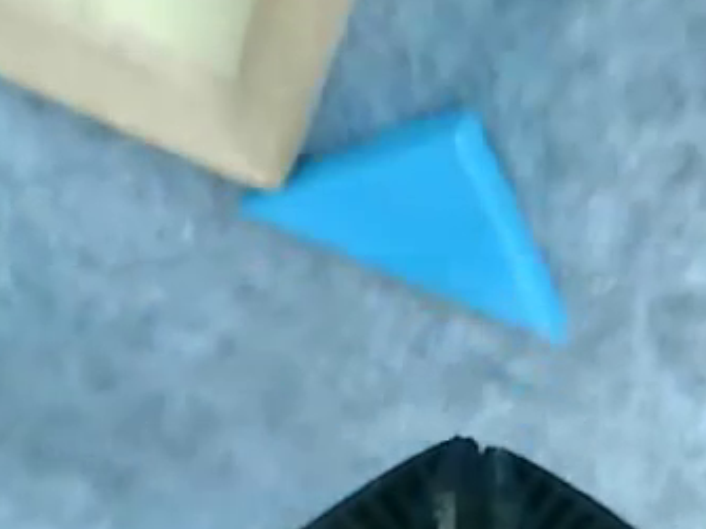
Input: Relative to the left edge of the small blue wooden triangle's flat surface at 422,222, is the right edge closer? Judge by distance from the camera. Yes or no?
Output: Yes.
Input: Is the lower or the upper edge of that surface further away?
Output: The lower edge.
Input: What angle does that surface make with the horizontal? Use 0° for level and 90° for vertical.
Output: 6°.
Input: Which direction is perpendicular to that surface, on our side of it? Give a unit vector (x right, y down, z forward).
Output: [-0.28, 0.65, -0.71]
